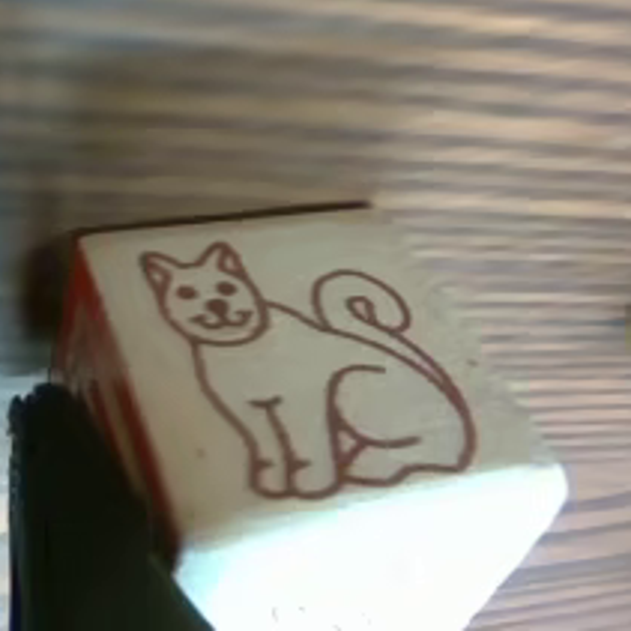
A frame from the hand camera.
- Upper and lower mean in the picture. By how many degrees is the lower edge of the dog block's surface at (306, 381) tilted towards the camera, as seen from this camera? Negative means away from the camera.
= 41
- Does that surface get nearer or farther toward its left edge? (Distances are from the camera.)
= nearer
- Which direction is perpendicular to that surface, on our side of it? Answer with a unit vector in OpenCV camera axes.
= x=0.25, y=-0.67, z=-0.69
